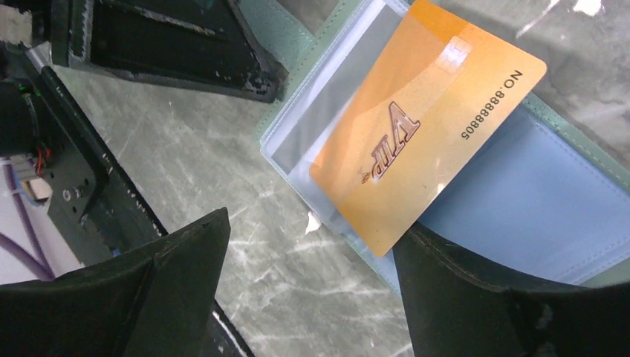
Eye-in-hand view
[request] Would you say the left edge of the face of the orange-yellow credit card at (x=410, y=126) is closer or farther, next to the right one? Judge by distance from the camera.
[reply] farther
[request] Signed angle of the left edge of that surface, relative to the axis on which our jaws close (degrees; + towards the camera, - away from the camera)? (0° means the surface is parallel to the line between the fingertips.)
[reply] -41
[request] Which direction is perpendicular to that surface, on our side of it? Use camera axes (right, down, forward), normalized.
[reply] (-0.68, 0.01, -0.74)
